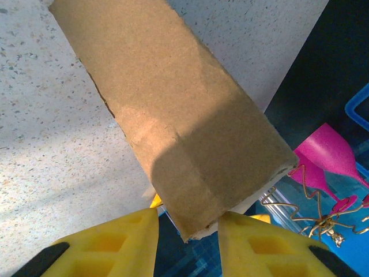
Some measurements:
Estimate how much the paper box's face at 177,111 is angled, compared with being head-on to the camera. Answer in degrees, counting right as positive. -21
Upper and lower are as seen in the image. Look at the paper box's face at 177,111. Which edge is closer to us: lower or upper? Lower
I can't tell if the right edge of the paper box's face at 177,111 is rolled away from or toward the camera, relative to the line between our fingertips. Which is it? Toward
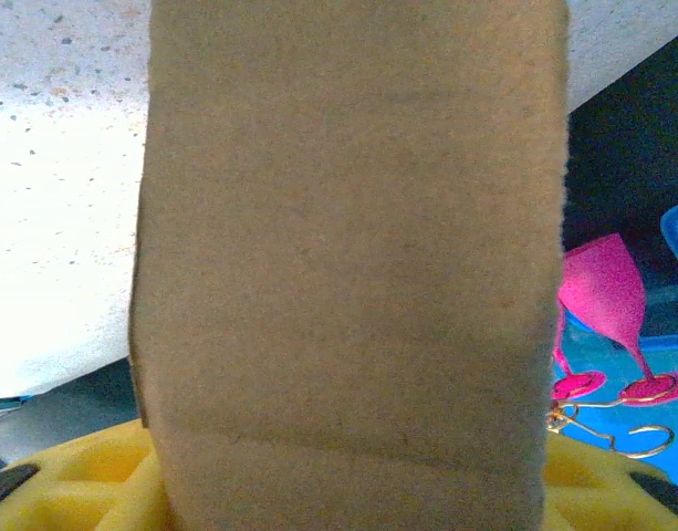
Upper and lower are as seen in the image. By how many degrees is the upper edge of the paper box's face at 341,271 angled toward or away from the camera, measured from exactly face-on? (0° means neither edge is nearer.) 0 deg
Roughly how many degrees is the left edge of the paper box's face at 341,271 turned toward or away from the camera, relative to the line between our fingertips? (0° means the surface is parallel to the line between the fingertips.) Away by 11 deg
